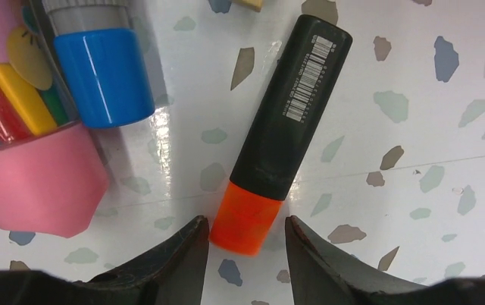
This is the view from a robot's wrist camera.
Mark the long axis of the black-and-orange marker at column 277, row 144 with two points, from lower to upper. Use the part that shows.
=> column 232, row 252 and column 328, row 22
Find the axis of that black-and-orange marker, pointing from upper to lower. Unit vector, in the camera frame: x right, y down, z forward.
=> (-0.36, 0.91, 0.20)
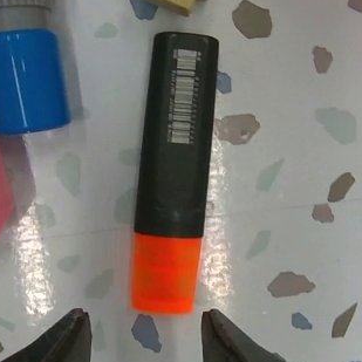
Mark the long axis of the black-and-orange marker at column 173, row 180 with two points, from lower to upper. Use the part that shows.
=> column 161, row 313 and column 185, row 33
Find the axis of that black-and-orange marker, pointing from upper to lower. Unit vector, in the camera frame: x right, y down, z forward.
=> (-0.09, 0.99, 0.07)
